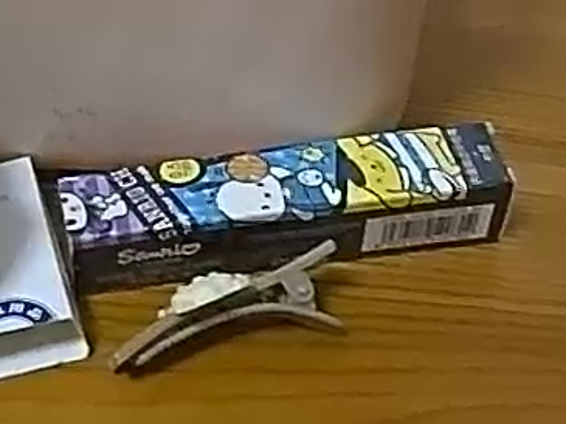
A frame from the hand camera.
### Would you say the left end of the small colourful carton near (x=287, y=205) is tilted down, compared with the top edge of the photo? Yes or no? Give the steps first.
Ends: left (x=63, y=242); right (x=511, y=173)
Result: yes

